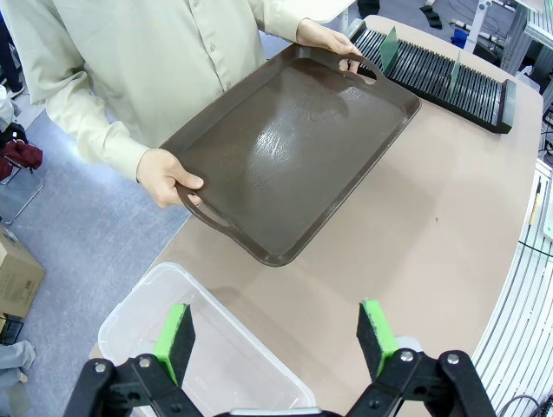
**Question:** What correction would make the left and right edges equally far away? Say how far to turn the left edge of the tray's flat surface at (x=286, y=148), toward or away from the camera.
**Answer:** turn it 8° toward the camera

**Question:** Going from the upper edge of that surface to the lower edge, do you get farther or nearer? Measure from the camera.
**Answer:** nearer

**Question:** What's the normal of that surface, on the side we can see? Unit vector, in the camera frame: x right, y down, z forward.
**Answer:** x=-0.14, y=-0.42, z=-0.90

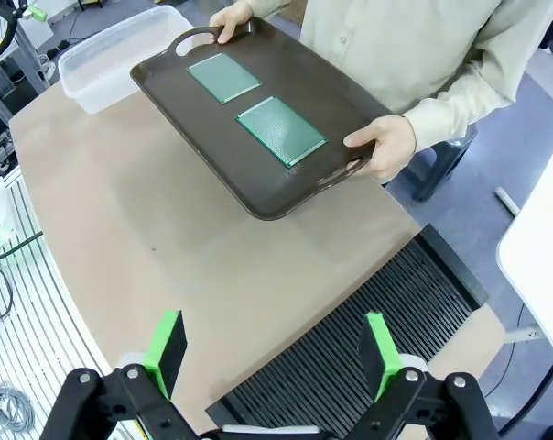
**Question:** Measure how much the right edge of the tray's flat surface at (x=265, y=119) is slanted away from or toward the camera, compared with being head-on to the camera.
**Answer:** 2° away

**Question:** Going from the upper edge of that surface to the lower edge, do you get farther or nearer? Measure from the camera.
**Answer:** nearer

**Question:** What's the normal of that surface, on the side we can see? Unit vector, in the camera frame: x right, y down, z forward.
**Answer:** x=0.05, y=-0.41, z=-0.91

